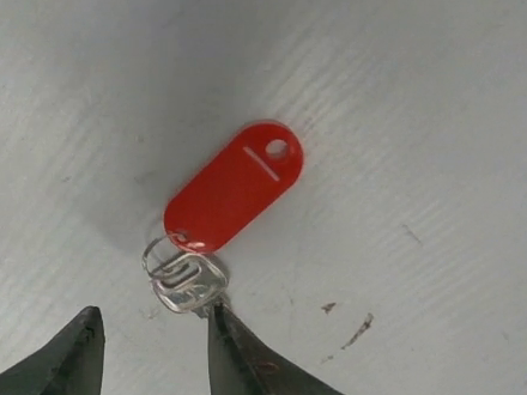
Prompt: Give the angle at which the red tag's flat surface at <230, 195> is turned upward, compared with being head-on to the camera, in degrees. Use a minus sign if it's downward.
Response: -20

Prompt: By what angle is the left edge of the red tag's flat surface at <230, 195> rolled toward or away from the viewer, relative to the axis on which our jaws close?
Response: away by 8 degrees

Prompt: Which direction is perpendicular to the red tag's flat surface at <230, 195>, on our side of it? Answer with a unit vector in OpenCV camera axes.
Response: [0.04, 0.35, -0.93]

